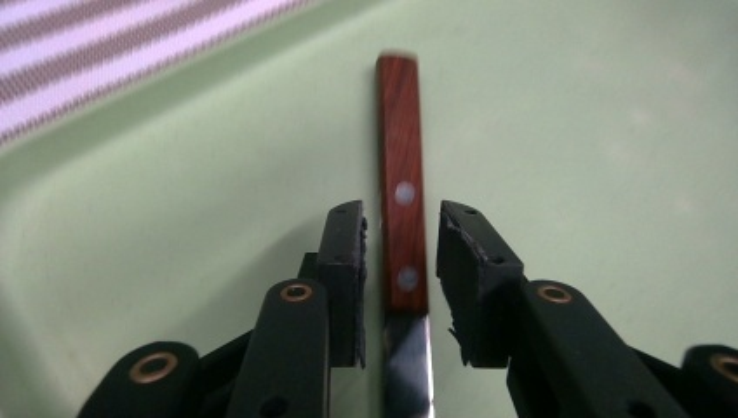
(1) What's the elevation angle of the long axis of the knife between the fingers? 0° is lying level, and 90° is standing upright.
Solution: 3°
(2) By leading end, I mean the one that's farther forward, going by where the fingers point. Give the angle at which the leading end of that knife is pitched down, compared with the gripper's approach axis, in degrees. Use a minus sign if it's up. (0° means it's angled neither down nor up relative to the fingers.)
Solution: -51
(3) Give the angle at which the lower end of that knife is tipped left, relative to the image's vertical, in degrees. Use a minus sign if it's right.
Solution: -1
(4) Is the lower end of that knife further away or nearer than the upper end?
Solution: nearer
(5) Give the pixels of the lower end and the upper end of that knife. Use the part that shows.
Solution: (405, 417) and (400, 53)
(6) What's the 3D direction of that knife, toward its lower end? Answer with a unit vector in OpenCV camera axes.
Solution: x=-0.02, y=0.93, z=-0.36
